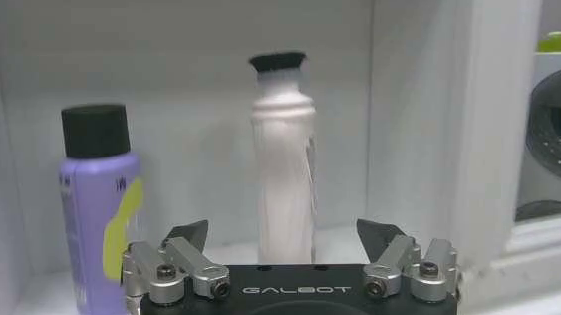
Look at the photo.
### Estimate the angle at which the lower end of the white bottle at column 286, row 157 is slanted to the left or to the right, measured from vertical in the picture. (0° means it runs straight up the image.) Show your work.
Ends: lower column 290, row 263; upper column 282, row 52
Result: right by 2 deg

